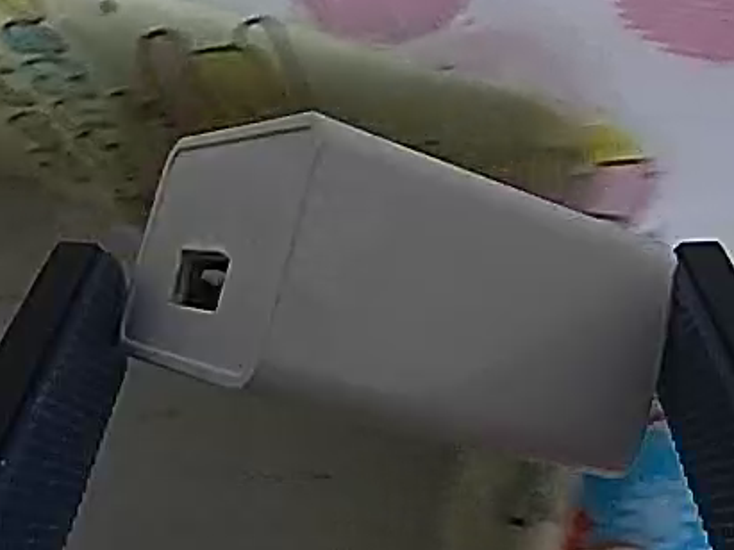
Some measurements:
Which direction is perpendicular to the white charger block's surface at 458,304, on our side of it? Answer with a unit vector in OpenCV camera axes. [0.46, 0.06, -0.89]
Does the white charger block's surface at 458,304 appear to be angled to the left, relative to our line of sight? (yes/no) no
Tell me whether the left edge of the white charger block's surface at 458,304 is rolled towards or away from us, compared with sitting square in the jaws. towards us
